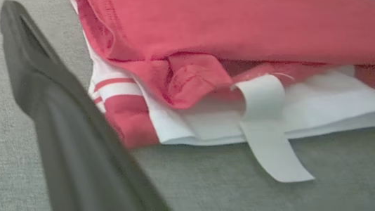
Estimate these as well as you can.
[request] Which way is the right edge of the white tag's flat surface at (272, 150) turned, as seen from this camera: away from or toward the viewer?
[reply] away
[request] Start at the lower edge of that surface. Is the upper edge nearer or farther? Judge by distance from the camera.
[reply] farther
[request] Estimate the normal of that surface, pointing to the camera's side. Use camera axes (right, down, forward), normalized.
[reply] (0.44, -0.38, -0.81)
